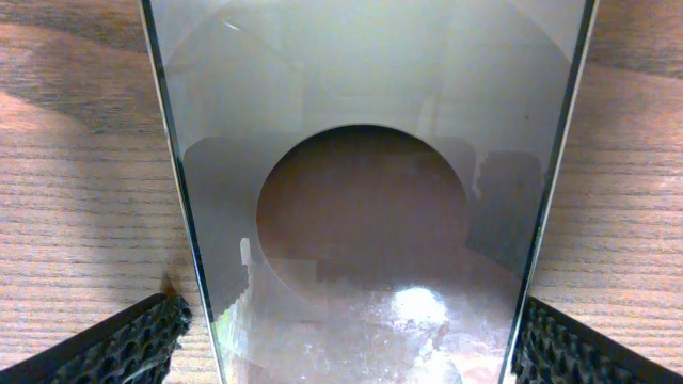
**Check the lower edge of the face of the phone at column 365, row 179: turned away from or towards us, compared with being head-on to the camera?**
Away

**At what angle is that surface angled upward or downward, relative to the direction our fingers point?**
Up by 4 deg

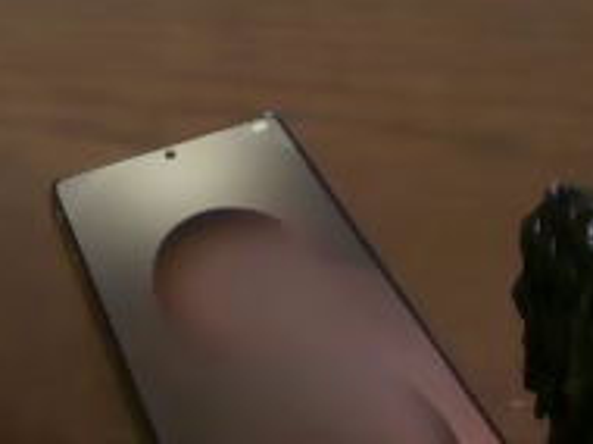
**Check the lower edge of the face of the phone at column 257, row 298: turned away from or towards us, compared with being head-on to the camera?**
Towards

